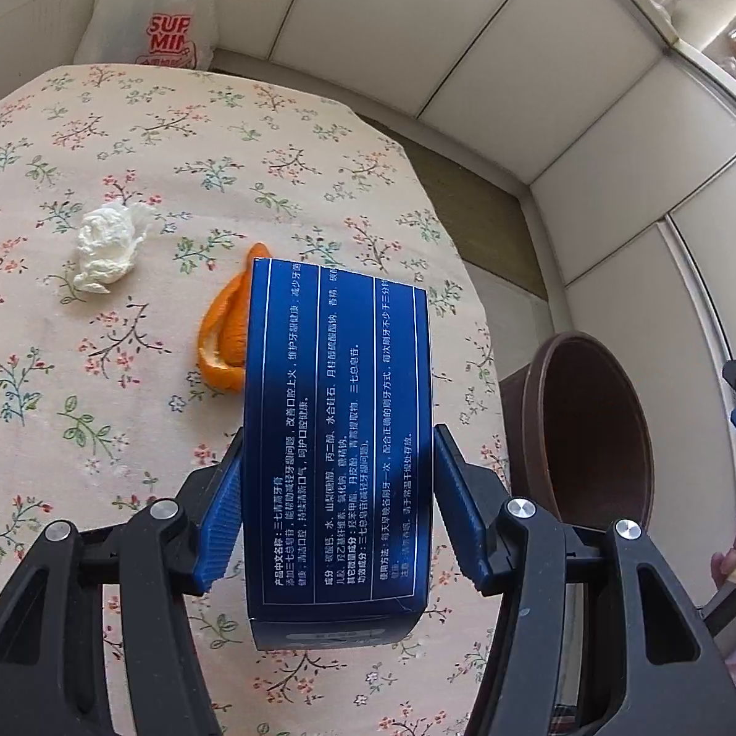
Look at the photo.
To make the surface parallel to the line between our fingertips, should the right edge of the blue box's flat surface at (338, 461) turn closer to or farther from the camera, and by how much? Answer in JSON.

{"turn": "closer", "degrees": 13}

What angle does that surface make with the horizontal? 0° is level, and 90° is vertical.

14°

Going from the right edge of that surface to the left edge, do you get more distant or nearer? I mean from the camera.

nearer

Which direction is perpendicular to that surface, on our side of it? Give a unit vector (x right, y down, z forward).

(0.30, -0.21, -0.93)

